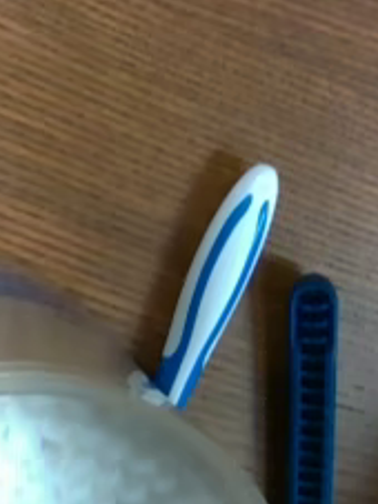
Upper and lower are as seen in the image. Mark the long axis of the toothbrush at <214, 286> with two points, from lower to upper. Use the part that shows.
<164, 401> and <266, 165>
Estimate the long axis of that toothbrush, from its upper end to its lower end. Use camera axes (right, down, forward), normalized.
[-0.37, 0.93, 0.09]
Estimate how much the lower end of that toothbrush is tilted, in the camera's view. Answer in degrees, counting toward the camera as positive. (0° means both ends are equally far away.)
-7
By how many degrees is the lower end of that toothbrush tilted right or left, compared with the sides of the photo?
23° left
